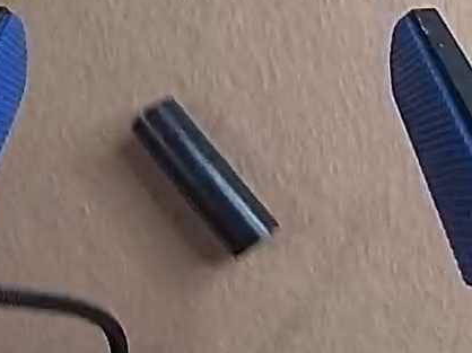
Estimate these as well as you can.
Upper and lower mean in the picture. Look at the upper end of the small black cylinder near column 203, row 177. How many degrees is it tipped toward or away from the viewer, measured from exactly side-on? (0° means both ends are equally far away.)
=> 6 degrees away
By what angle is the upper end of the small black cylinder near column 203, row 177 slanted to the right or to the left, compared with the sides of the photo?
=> 38 degrees left
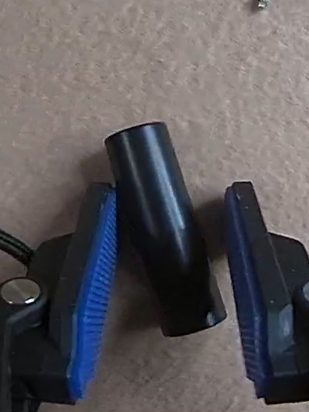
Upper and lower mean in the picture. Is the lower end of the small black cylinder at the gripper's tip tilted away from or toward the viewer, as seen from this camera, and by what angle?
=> 5 degrees away
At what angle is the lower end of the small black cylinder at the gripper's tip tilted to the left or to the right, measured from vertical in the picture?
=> 19 degrees right
